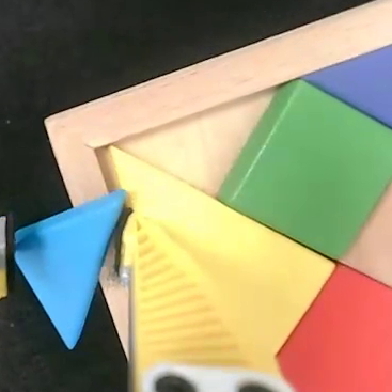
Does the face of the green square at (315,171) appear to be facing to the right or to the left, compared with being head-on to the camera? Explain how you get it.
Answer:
Normal (right, down, forward): [0.27, 0.32, -0.91]
Result: right
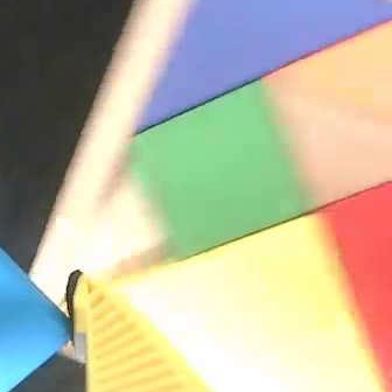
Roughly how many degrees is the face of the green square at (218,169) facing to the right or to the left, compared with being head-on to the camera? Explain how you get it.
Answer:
Normal (right, down, forward): [0.08, 0.10, -0.99]
Result: right by 6°
